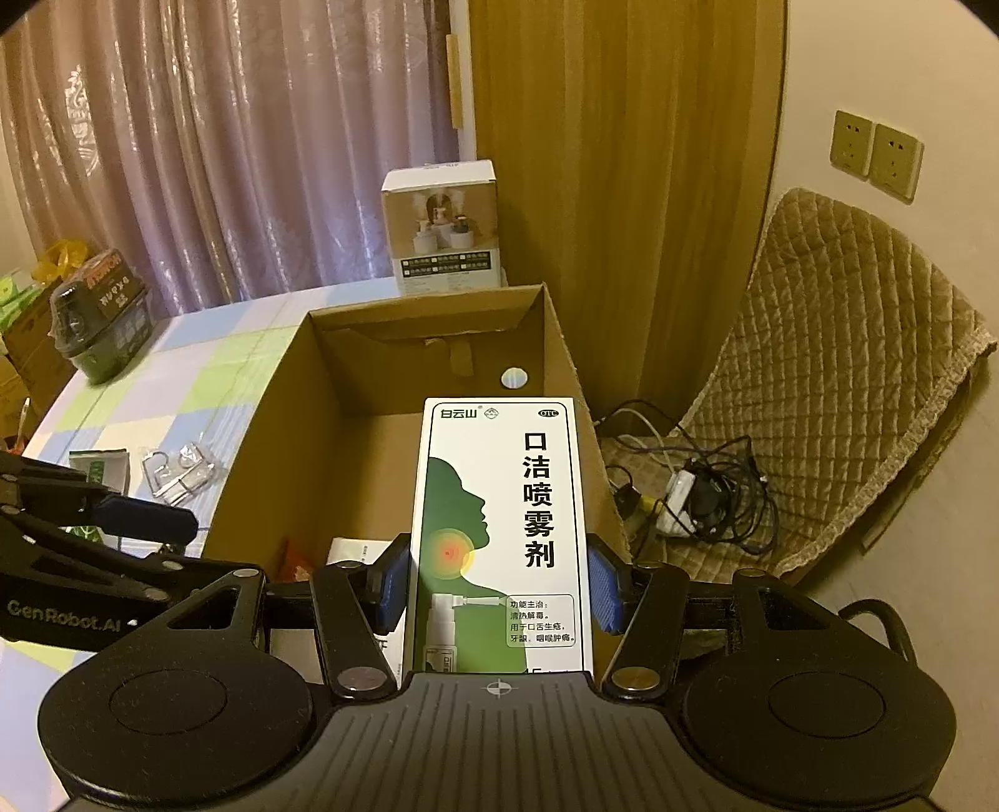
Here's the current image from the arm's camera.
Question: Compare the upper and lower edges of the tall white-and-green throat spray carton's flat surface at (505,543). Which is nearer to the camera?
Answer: Lower

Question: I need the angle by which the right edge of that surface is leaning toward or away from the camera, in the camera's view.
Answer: 0 degrees

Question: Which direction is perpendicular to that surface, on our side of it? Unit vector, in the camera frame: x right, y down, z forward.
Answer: x=-0.02, y=-0.60, z=-0.80

